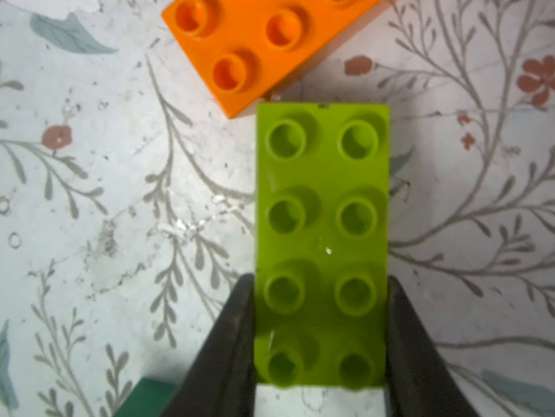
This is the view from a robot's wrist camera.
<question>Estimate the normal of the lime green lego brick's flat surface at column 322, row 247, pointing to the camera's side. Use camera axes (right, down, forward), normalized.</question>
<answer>x=-0.12, y=0.25, z=-0.96</answer>
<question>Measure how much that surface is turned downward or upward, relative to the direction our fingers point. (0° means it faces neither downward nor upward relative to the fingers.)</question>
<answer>28° up.</answer>
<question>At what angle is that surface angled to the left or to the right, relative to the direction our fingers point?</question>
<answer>0°.</answer>
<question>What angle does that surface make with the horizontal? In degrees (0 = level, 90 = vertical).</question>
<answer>8°.</answer>
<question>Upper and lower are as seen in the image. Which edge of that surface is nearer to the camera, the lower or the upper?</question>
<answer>Upper.</answer>
